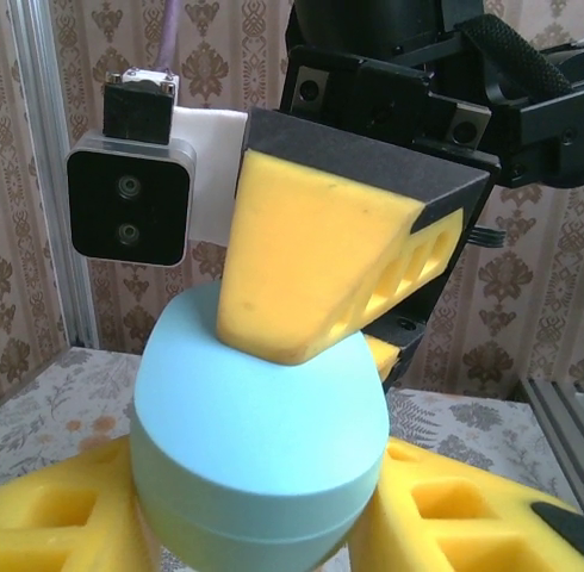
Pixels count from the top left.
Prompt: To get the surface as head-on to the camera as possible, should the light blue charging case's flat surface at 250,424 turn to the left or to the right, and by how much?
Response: turn it 9 degrees to the left

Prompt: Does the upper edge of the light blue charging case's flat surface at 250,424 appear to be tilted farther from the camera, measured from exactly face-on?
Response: yes

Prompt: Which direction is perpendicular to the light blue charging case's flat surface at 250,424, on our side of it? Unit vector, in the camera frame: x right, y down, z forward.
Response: (0.18, -0.80, -0.57)

